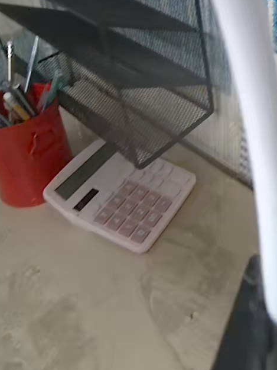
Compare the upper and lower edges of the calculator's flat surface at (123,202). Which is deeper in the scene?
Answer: The upper edge.
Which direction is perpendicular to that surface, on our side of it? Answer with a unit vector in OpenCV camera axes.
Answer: x=-0.07, y=-0.66, z=-0.75
